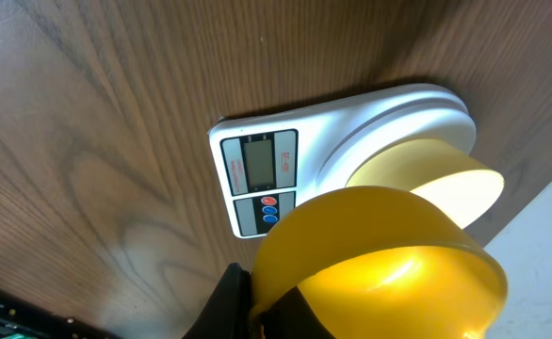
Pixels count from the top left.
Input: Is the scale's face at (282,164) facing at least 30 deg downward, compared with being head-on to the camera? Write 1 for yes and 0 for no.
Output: 1
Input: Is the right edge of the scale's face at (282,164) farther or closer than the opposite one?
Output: Farther.
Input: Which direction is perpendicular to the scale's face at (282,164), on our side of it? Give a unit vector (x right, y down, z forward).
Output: x=0.19, y=0.74, z=-0.64
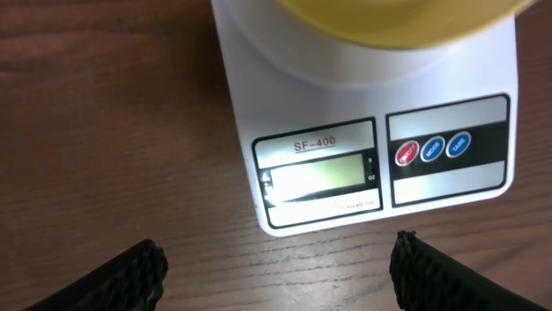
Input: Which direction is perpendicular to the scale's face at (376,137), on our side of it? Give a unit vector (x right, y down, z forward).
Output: x=0.02, y=0.25, z=-0.97
